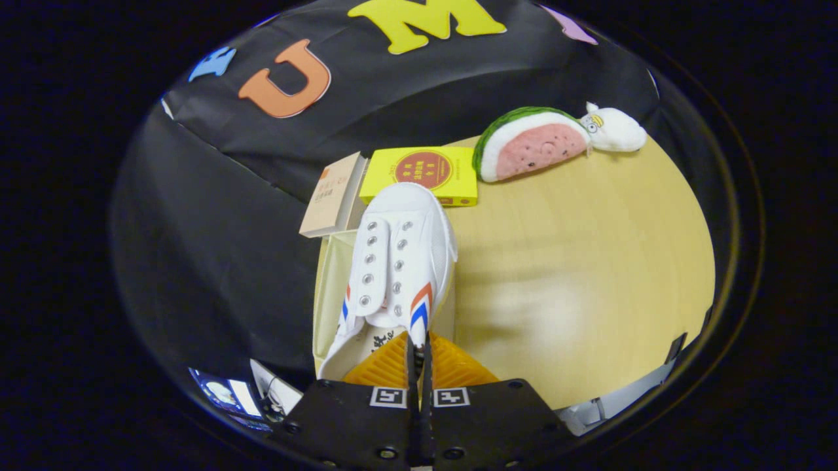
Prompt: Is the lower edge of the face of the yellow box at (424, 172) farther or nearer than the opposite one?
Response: nearer

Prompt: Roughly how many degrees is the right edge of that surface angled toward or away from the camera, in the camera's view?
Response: toward the camera by 7°

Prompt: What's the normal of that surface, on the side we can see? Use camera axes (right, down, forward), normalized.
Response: x=-0.11, y=-0.36, z=-0.93

